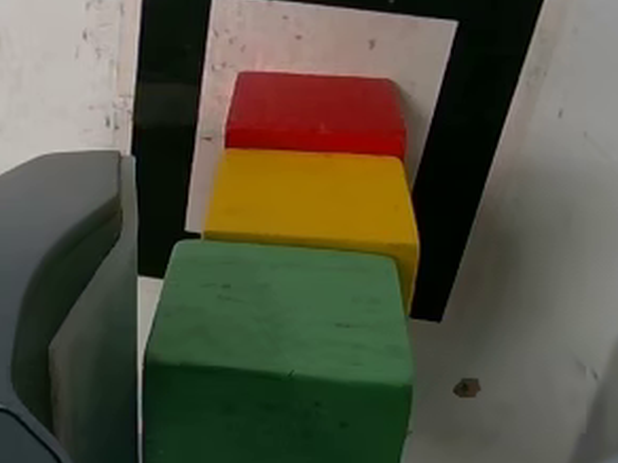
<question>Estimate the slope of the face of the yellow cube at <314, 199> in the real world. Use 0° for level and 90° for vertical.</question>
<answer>90 degrees</answer>
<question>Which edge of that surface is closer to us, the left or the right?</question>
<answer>left</answer>
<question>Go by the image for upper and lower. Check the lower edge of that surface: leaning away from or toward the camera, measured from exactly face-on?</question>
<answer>toward</answer>
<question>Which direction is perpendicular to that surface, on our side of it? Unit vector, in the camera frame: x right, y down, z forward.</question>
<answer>[0.07, -0.88, -0.46]</answer>
